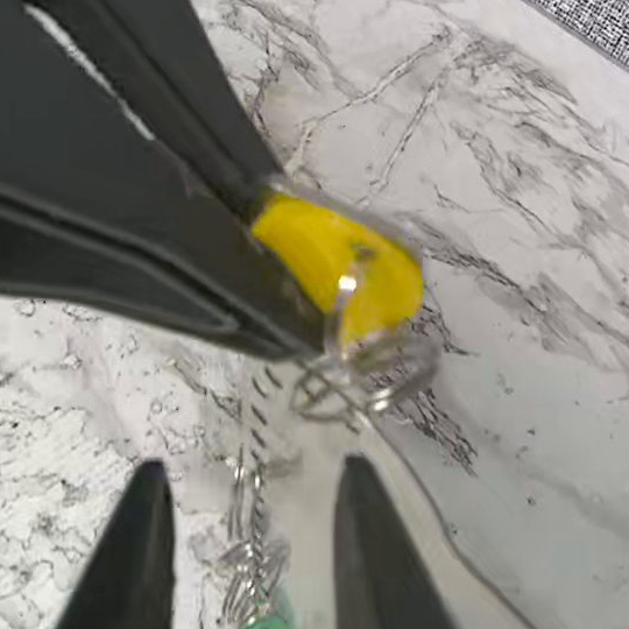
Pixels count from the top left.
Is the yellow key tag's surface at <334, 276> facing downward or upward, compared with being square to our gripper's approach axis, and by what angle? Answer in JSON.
{"direction": "down", "degrees": 14}

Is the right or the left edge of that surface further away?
the left edge

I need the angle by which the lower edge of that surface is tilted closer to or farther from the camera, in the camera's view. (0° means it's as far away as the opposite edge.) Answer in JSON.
{"direction": "farther", "degrees": 54}

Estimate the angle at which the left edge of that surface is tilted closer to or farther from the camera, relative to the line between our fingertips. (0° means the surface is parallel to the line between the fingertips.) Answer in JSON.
{"direction": "farther", "degrees": 21}

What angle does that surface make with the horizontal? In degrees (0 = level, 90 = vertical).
87°

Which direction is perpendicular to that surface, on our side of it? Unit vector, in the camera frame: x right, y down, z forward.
x=-0.31, y=0.80, z=-0.52

